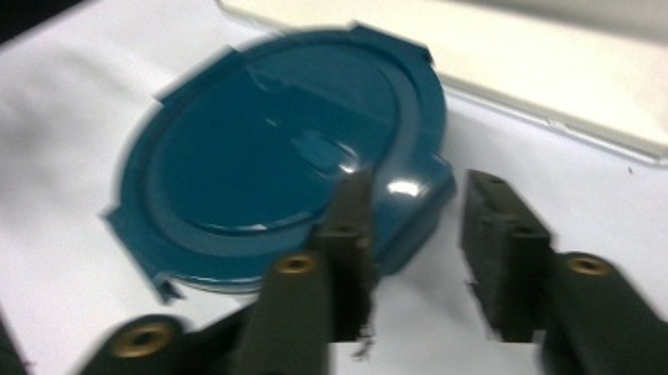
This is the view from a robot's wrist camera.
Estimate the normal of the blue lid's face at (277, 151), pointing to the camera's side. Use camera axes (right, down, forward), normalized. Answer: (-0.26, -0.55, -0.79)
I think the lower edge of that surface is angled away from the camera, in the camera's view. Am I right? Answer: No.
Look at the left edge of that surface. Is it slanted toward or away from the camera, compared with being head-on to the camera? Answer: Away from the camera.
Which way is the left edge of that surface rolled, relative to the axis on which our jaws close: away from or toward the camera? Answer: Away from the camera.
